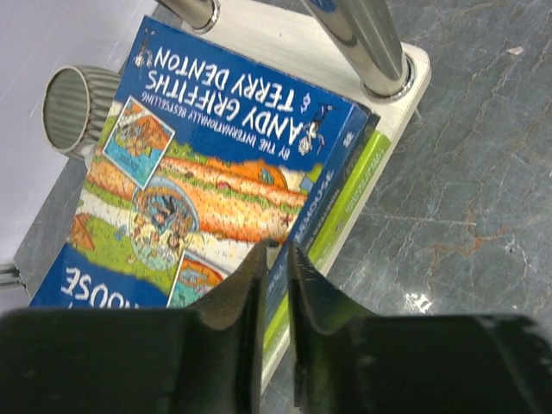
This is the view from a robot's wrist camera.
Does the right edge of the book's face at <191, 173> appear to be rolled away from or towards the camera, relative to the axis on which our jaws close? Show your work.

Normal (right, down, forward): (-0.42, 0.02, -0.91)
Line between the fingertips: (1.00, -0.01, -0.02)
Result: Towards.

